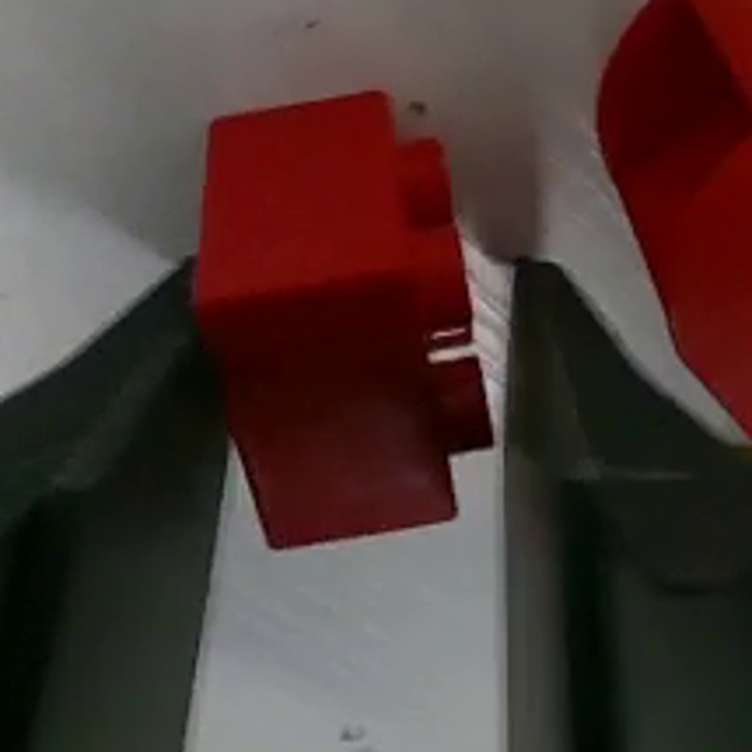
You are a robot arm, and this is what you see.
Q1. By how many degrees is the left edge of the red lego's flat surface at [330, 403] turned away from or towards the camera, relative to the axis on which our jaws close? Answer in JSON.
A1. {"direction": "towards", "degrees": 3}

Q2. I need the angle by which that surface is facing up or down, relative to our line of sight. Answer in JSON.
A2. {"direction": "down", "degrees": 48}

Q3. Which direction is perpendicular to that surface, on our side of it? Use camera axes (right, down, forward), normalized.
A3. (0.03, 0.73, -0.69)

